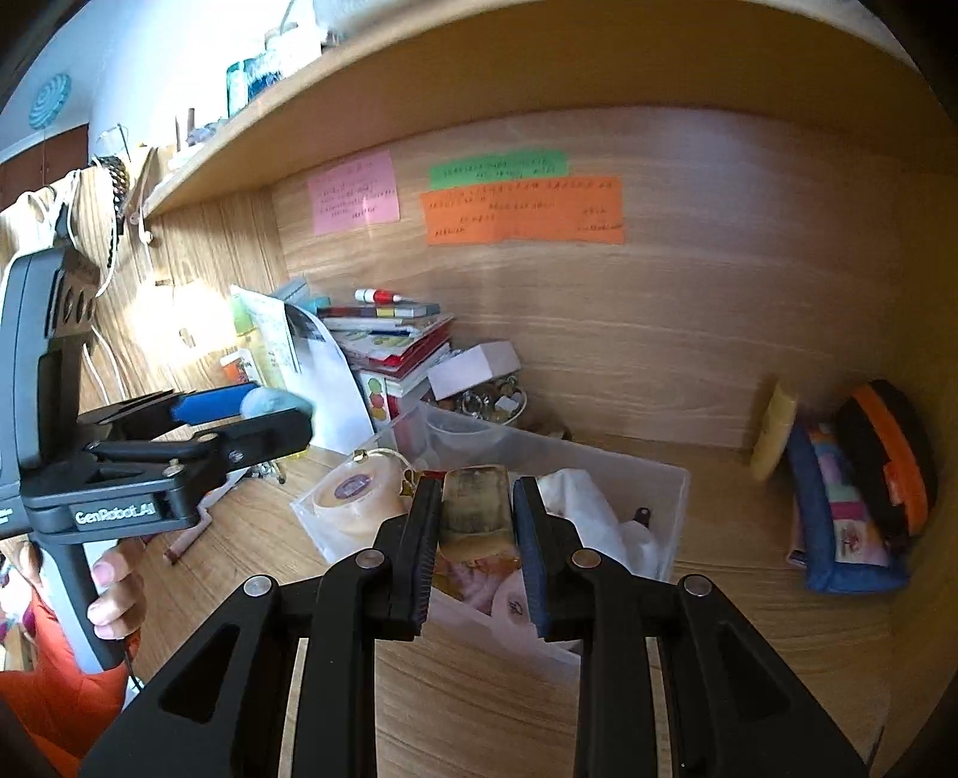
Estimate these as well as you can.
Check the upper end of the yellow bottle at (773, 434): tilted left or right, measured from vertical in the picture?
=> Right.
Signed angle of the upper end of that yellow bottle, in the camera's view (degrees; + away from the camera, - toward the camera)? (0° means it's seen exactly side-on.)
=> -31
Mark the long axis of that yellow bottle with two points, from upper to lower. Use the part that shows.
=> (786, 386) and (757, 481)
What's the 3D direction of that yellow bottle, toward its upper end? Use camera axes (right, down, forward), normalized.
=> x=-0.14, y=-0.88, z=-0.45
